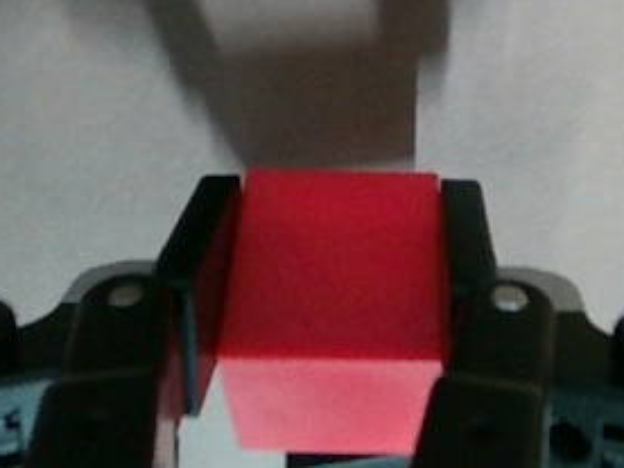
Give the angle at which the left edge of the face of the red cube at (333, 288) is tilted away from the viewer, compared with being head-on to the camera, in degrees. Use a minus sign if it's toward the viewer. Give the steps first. Normal (right, down, forward): x=-0.09, y=-0.52, z=-0.85
Result: 5
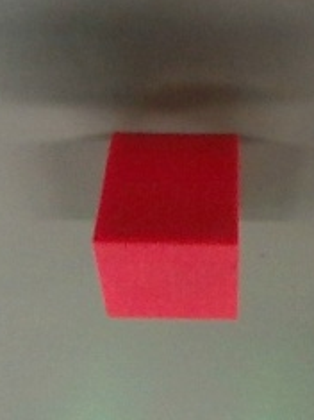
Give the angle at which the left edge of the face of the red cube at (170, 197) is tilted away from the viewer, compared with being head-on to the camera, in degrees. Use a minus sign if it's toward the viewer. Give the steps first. Normal (right, down, forward): x=-0.11, y=-0.44, z=-0.89
Result: 6
